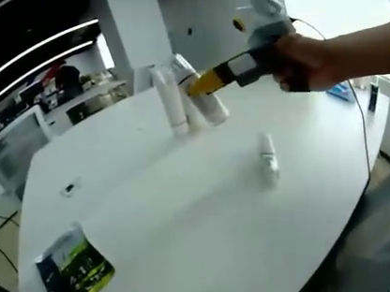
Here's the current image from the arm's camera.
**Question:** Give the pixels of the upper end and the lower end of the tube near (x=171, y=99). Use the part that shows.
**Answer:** (x=158, y=66) and (x=183, y=133)

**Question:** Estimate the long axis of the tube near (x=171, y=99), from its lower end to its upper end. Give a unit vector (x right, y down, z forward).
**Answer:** x=-0.24, y=-0.85, z=-0.47

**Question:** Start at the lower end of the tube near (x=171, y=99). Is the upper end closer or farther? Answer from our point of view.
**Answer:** closer

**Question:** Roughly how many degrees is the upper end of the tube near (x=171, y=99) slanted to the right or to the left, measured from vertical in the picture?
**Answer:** 20 degrees left

